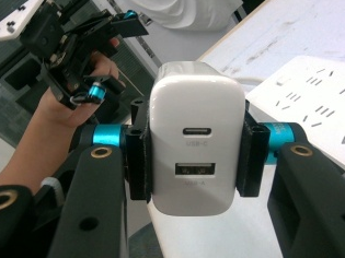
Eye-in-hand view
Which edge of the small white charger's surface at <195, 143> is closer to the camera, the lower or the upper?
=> the upper edge
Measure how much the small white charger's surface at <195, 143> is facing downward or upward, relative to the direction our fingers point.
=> downward by 1 degree
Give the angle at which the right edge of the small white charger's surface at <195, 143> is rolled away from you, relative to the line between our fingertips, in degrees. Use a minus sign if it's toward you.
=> 0
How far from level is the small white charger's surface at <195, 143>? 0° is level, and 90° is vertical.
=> 80 degrees
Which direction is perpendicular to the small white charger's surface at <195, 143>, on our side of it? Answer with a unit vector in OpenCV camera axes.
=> [0.03, 0.34, -0.94]
